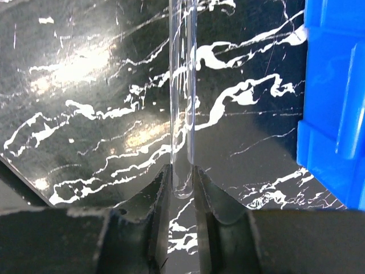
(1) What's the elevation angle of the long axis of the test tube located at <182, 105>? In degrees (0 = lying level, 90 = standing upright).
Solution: 9 degrees
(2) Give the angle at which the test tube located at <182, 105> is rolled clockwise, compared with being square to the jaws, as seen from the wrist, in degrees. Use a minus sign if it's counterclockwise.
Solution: 1
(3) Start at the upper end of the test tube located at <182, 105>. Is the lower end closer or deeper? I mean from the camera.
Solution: deeper
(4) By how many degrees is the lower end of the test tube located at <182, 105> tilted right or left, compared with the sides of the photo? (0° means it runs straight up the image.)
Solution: 1 degree left
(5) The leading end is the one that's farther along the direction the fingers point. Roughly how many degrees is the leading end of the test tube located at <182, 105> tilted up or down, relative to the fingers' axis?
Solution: 60 degrees up
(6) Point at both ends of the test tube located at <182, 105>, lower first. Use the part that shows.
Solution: <181, 198> and <183, 0>
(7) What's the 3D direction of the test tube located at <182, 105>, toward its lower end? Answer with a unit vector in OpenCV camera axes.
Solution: [-0.01, 0.95, 0.32]
